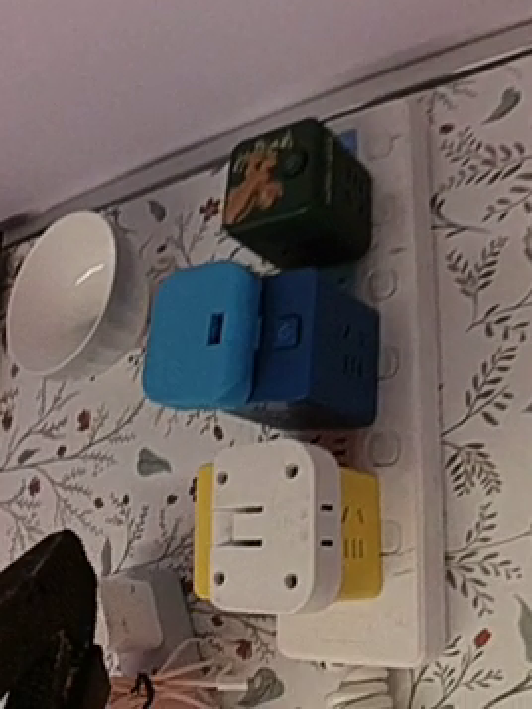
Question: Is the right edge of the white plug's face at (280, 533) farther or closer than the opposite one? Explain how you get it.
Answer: Normal (right, down, forward): x=-0.68, y=-0.27, z=-0.68
Result: Closer

